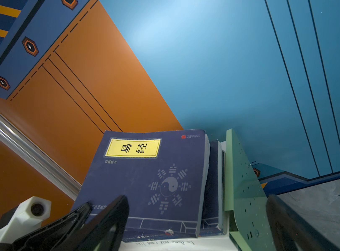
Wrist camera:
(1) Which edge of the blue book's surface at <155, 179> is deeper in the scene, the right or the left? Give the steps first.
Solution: Normal (right, down, forward): [-0.29, -0.53, -0.80]
Result: left
